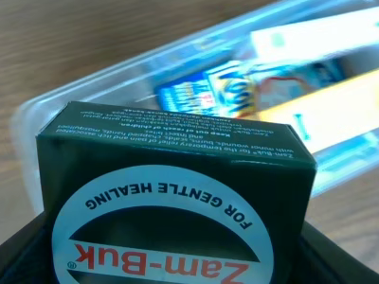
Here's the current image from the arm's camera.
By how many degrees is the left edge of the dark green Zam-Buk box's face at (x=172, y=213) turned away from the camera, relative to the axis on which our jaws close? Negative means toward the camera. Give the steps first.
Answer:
Normal (right, down, forward): x=0.03, y=0.36, z=-0.93
Line between the fingertips: x=0.99, y=0.01, z=0.10
Result: 4
